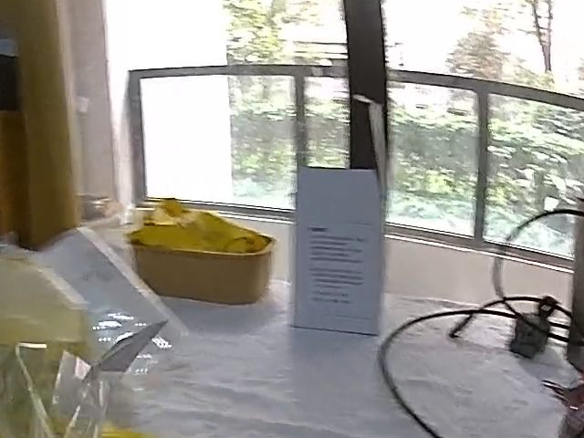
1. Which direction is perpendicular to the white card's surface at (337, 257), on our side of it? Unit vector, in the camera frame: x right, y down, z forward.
[-0.12, 0.09, -0.99]
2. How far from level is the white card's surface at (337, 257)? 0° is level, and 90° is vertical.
84°
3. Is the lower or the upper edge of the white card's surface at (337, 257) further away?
the lower edge
